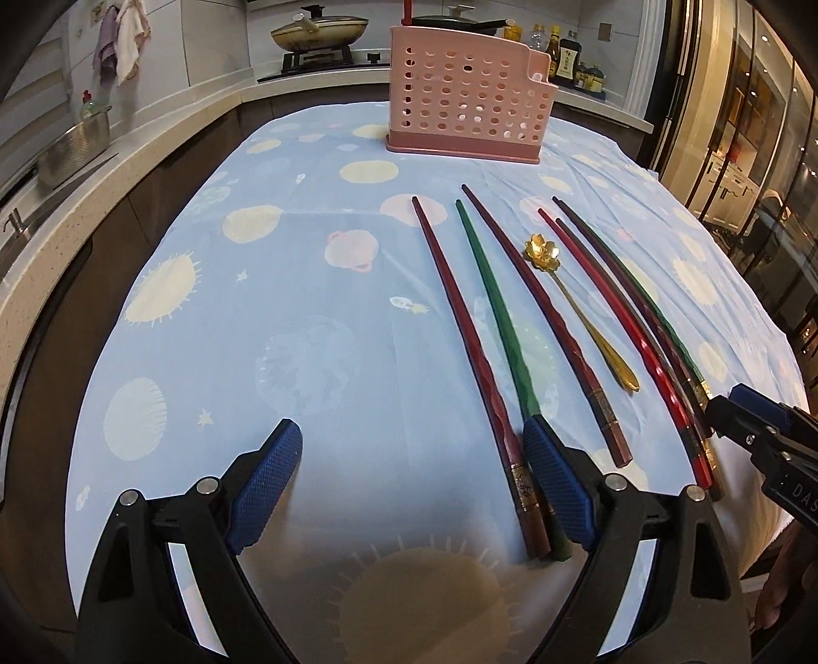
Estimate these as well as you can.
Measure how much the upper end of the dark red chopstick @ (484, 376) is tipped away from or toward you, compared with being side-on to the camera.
37° away from me
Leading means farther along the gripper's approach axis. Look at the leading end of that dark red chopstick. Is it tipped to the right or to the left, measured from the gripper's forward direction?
To the left
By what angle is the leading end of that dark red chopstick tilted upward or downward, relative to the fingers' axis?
37° upward
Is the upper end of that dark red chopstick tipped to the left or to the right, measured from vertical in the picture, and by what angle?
20° to the left
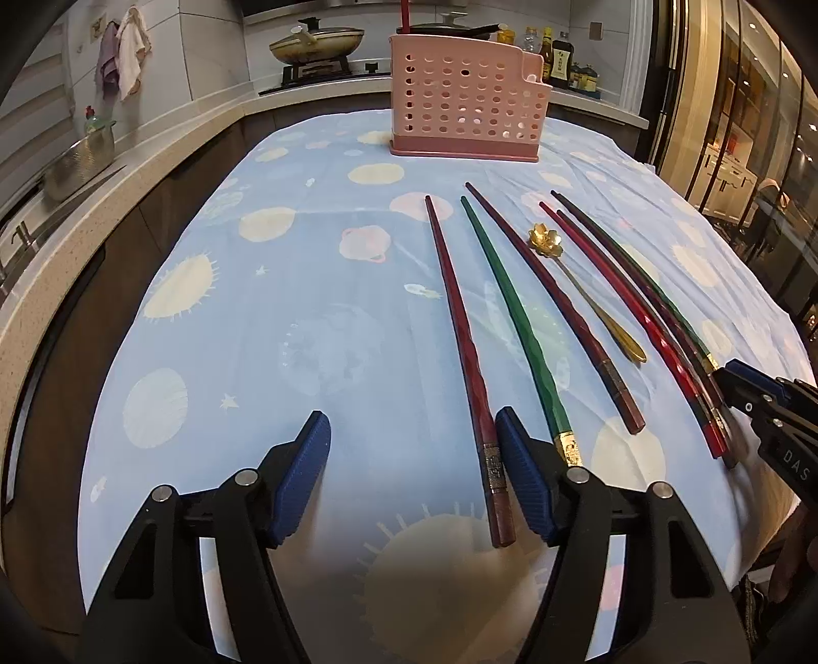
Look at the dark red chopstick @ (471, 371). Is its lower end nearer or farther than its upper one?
Nearer
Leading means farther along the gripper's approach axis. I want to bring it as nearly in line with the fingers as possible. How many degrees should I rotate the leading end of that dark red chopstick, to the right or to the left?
Turn it 6° to the right
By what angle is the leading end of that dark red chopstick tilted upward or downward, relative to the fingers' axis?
35° upward
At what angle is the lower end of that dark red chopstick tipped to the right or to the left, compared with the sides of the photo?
13° to the right
